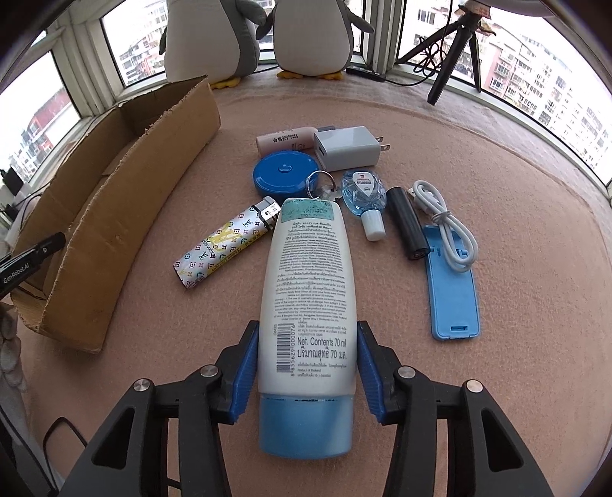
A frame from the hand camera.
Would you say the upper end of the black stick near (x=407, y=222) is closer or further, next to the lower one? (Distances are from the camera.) further
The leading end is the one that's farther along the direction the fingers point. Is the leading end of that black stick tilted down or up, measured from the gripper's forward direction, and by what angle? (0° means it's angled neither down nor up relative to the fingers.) up by 49°
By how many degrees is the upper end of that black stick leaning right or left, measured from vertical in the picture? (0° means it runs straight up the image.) left by 21°
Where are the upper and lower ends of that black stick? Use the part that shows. (x=392, y=187) and (x=419, y=258)
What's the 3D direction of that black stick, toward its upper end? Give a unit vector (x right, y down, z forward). [-0.10, -0.86, 0.49]
